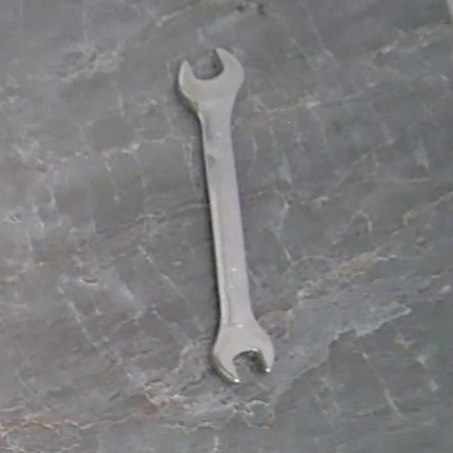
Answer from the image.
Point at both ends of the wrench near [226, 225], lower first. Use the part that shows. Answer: [243, 381] and [208, 51]
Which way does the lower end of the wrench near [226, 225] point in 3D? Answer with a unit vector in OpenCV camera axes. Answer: [0.18, 0.84, -0.52]
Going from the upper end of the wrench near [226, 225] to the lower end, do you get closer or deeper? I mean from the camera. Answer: Closer
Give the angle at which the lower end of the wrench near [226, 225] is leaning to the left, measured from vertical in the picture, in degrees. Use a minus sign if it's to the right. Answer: -6
